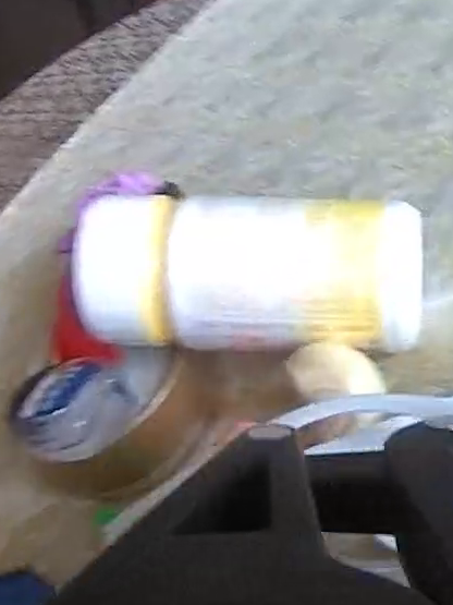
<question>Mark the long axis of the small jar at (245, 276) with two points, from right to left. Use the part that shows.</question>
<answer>(422, 271) and (72, 278)</answer>
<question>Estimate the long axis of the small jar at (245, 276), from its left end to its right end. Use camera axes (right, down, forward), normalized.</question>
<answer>x=0.96, y=-0.03, z=-0.29</answer>
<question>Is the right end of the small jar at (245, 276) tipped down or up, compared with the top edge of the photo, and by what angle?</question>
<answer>1 deg up</answer>
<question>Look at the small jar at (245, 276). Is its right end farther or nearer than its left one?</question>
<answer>nearer</answer>
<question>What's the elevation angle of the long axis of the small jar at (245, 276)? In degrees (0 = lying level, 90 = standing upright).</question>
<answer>15 deg</answer>
